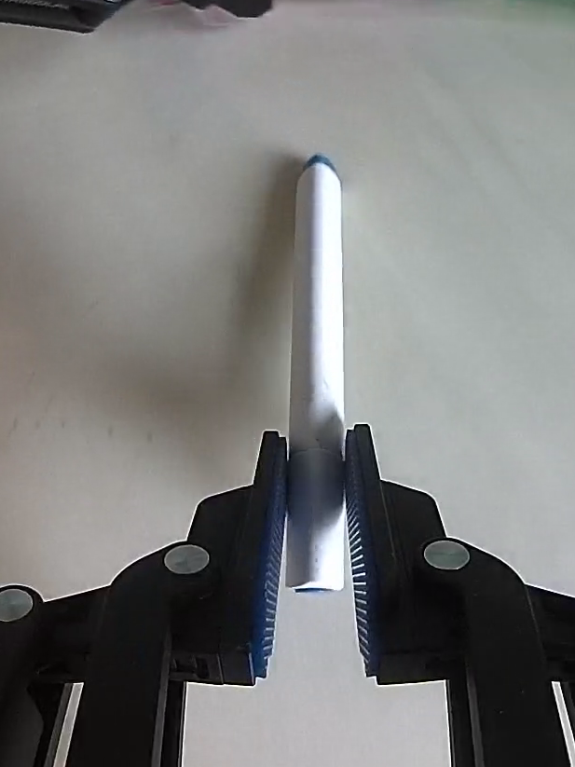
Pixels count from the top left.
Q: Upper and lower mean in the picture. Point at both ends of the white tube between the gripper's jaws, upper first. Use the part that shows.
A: column 320, row 155 and column 314, row 591
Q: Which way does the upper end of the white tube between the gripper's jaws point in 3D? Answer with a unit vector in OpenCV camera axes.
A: [0.04, -0.90, 0.43]
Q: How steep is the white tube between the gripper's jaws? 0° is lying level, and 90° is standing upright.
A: 12 deg
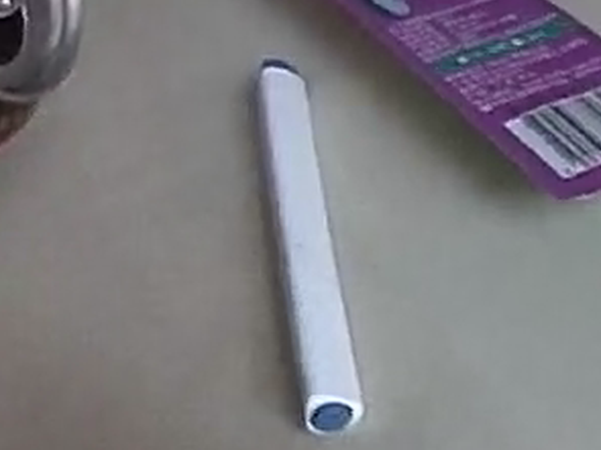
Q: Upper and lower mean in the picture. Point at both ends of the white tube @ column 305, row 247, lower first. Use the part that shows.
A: column 338, row 434 and column 278, row 59
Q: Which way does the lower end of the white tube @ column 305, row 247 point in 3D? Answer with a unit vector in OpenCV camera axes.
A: [0.11, 0.68, -0.73]
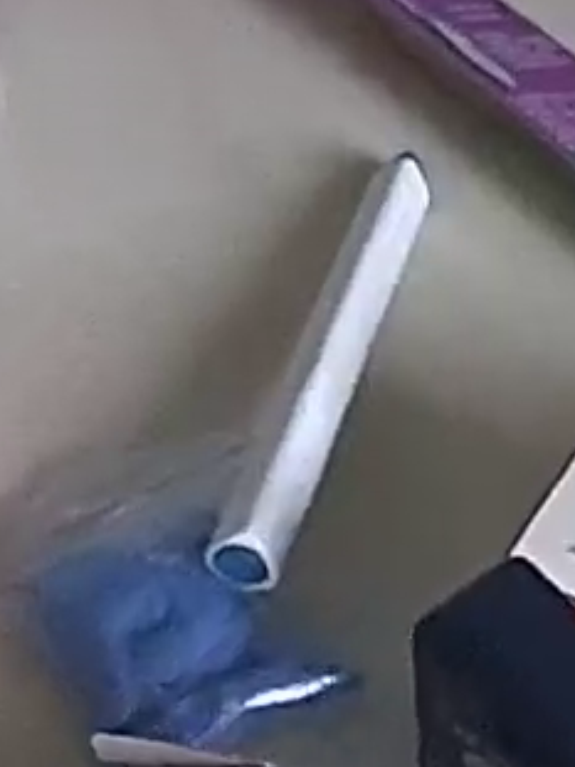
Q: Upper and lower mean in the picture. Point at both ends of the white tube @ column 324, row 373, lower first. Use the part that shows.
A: column 234, row 590 and column 415, row 158
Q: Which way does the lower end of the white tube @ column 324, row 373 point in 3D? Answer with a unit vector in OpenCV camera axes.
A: [-0.29, 0.66, -0.69]
